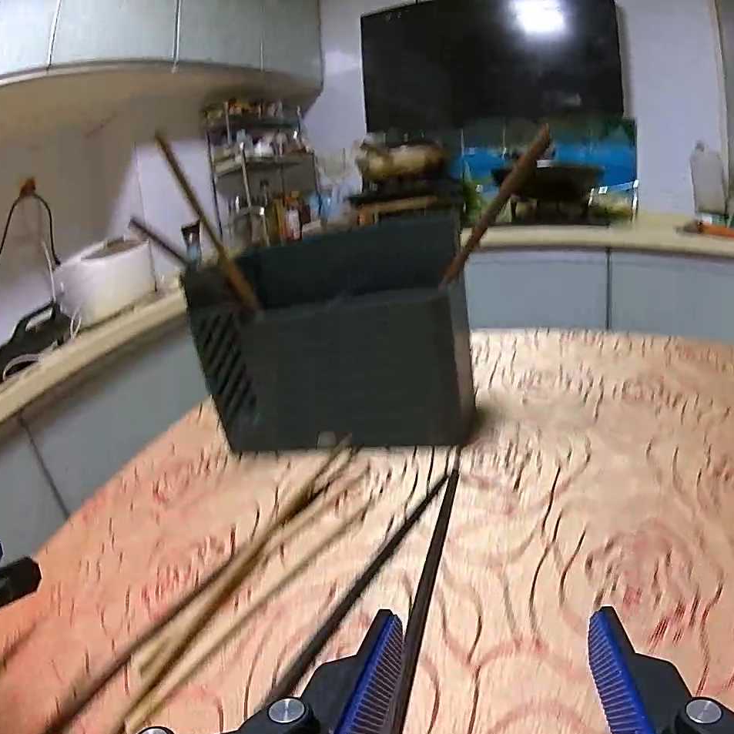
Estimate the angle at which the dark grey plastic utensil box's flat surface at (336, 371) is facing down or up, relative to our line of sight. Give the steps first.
Normal (right, down, forward): x=-0.34, y=0.37, z=-0.86
Result: 25 degrees down.

